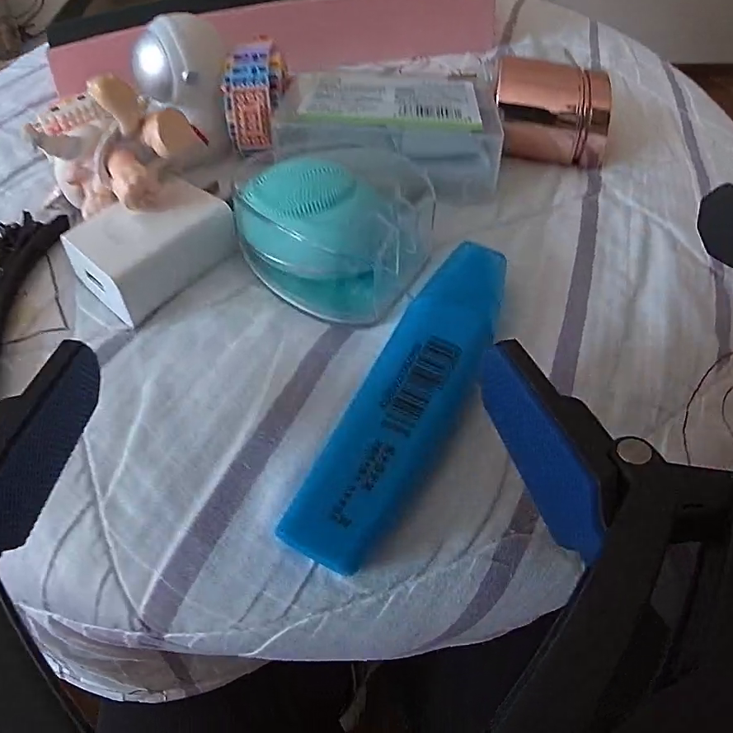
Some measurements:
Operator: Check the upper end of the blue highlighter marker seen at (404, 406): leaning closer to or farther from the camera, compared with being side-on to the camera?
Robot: farther
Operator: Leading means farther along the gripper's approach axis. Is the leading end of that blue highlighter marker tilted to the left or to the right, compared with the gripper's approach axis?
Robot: right
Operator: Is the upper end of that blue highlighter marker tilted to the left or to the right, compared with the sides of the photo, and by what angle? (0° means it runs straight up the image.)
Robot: 30° right
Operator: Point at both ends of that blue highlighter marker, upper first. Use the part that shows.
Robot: (485, 246) and (308, 557)
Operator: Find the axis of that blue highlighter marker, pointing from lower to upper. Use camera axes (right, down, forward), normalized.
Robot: x=0.47, y=-0.76, z=0.44
